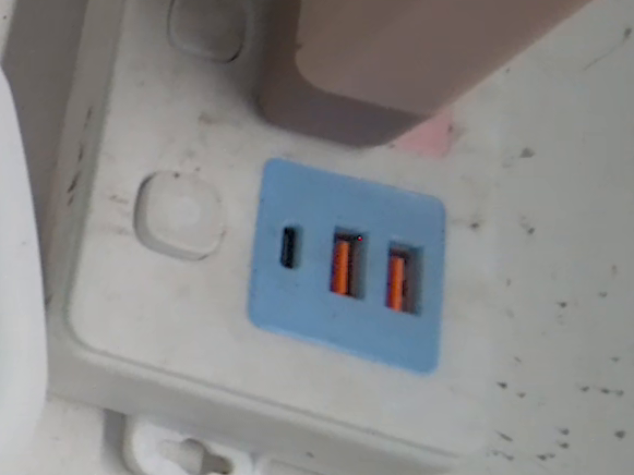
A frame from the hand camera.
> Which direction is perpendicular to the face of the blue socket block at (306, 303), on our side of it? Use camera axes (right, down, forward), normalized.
x=0.54, y=-0.36, z=-0.76
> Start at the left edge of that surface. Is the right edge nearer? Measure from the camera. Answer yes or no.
No
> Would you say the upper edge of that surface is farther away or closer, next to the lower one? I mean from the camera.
Farther away
